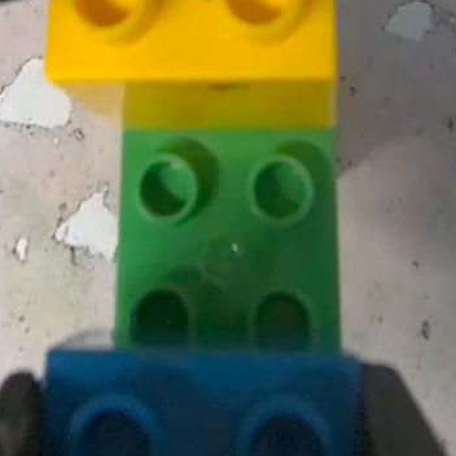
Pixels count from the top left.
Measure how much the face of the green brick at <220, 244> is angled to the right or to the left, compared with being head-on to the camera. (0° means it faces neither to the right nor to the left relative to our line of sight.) 0°
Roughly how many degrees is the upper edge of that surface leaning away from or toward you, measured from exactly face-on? 14° toward
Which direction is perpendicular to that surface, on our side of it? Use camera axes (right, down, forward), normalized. [0.01, 0.22, -0.98]
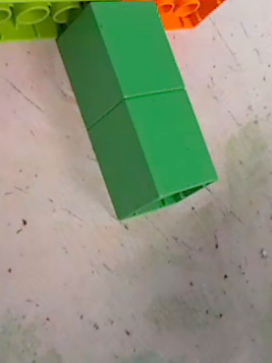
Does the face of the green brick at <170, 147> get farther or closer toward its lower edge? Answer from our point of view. Closer
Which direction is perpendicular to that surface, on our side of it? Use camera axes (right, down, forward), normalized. [0.48, -0.30, -0.83]
